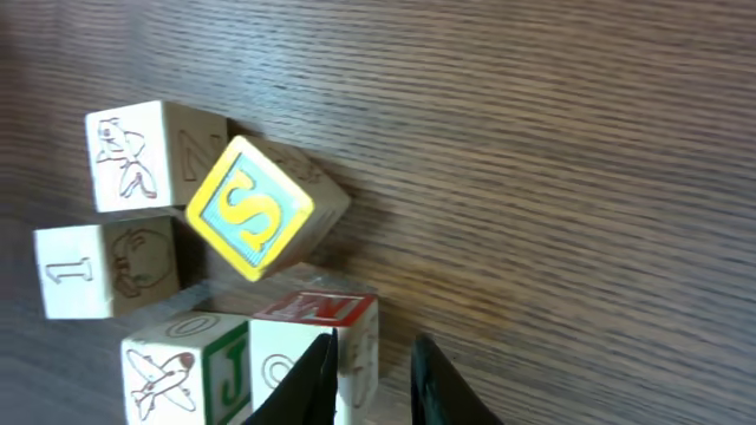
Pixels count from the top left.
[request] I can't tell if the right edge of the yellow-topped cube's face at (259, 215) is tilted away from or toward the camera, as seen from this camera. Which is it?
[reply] Toward
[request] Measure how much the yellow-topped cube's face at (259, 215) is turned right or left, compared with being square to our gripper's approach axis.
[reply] 15° left
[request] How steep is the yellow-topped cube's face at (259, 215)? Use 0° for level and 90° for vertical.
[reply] 0°
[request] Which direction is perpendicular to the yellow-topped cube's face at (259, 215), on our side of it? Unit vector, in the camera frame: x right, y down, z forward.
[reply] x=-0.25, y=0.09, z=-0.96
